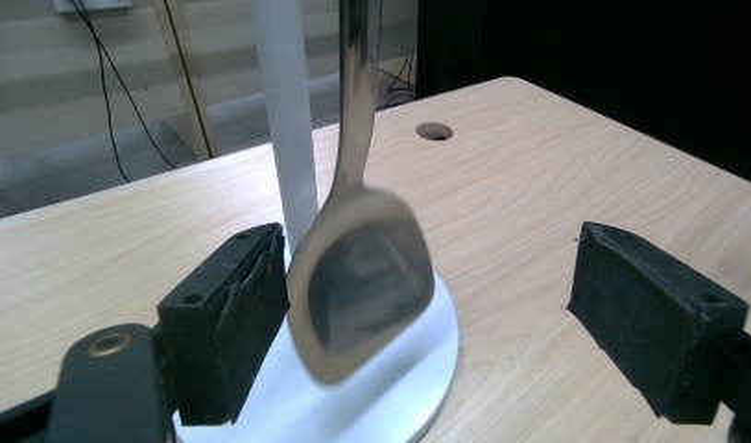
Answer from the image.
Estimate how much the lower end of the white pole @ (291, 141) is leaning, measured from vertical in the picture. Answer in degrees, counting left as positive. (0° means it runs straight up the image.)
-6
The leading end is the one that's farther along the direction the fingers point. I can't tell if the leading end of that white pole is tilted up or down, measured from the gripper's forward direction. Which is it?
down
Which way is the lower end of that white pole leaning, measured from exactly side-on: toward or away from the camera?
away
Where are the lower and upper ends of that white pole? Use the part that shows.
(304, 264) and (277, 0)
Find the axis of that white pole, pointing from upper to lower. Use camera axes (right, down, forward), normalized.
(-0.05, 0.75, 0.67)
